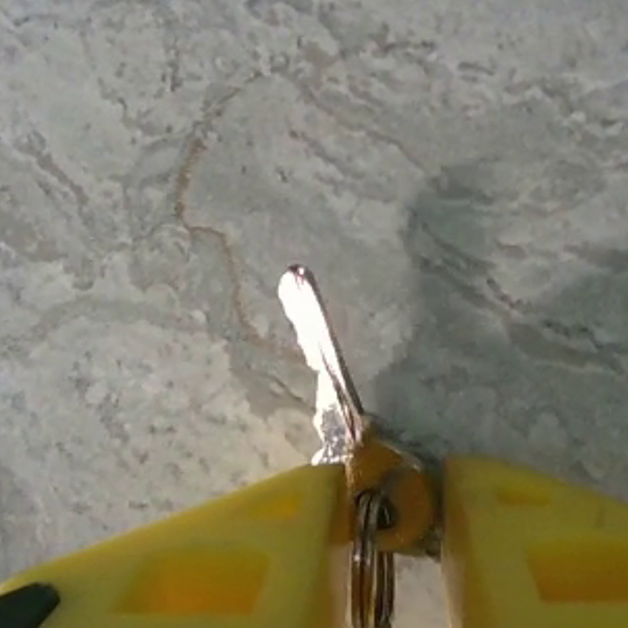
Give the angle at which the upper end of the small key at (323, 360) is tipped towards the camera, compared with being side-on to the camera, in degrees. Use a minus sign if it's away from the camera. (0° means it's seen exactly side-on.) 5
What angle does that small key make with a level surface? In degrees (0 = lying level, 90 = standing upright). 3°.
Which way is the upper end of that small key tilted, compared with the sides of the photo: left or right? Left.
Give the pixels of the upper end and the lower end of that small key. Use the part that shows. (292, 266) and (356, 457)
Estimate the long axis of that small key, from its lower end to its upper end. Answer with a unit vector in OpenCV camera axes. (-0.32, -0.95, -0.03)
